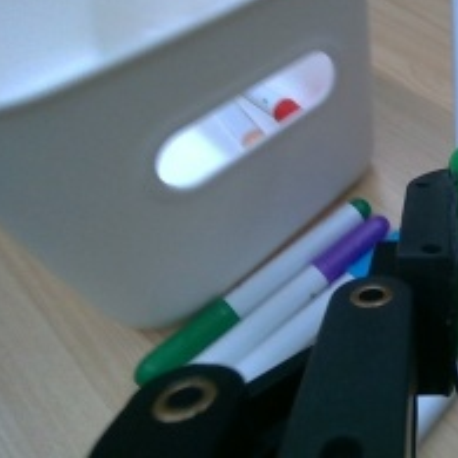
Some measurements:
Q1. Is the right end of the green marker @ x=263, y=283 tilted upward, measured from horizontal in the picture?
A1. Yes.

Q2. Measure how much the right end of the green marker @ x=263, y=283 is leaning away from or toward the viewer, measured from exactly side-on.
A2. Away by 10°.

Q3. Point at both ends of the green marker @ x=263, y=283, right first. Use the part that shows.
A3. x=366, y=201 and x=138, y=383

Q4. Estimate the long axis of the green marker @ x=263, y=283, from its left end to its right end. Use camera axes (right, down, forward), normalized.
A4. (0.79, -0.59, 0.18)

